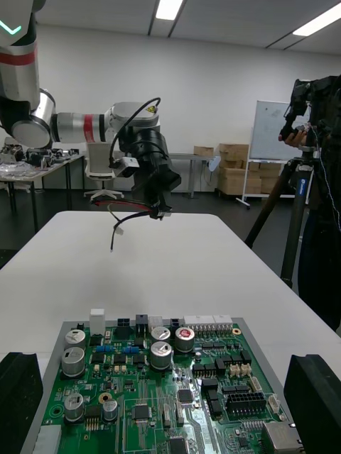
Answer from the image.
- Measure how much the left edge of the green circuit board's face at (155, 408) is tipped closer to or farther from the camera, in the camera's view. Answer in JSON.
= {"direction": "closer", "degrees": 2}
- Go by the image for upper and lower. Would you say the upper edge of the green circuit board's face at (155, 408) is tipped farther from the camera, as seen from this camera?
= Yes
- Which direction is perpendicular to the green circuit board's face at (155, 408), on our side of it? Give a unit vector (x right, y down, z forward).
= [0.06, -0.94, -0.33]
